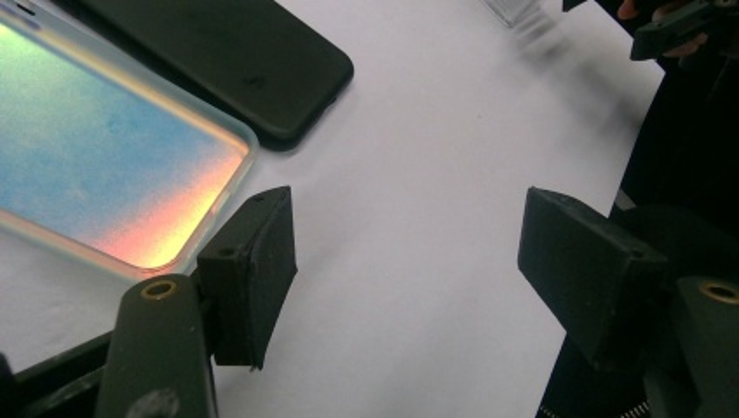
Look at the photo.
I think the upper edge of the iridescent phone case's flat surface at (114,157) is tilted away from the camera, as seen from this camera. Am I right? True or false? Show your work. Normal (right, down, forward): x=0.43, y=-0.42, z=-0.80
Result: true
